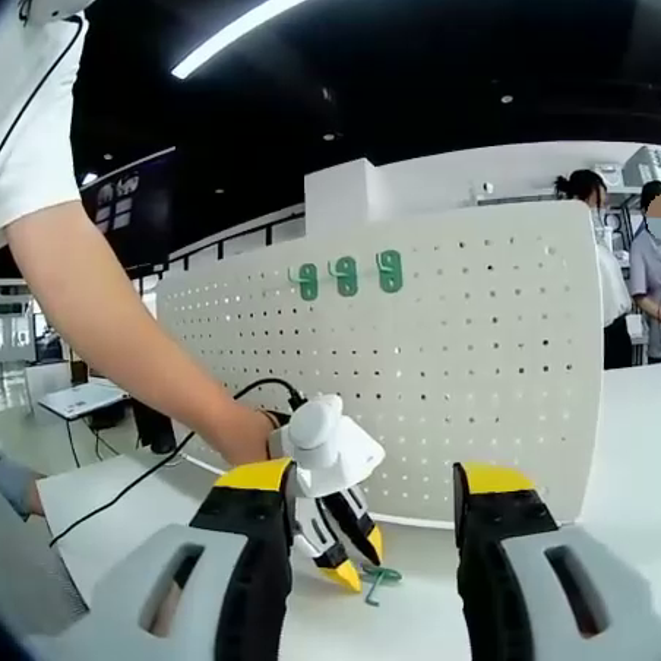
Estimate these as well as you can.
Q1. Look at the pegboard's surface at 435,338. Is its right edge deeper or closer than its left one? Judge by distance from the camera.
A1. Closer.

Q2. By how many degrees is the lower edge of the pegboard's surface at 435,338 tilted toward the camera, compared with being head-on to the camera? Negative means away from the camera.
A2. -7

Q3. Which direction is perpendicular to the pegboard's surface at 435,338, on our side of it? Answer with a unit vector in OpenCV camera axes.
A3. x=-0.49, y=0.09, z=-0.87

